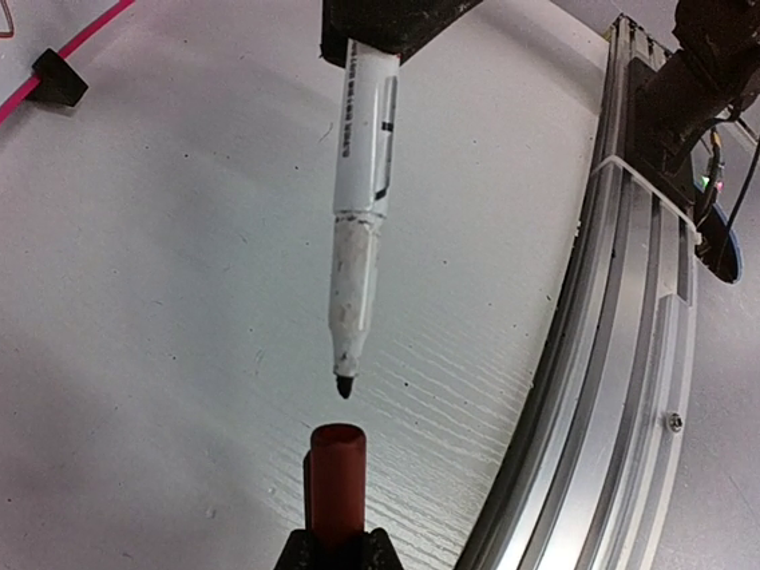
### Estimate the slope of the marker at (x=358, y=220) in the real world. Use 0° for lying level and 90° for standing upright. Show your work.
Ends: lower (x=343, y=397); upper (x=372, y=42)
Axis, upper to lower (right, down, forward): (-0.09, 0.99, 0.05)
Up: (0.31, -0.42, -0.85)
Result: 29°

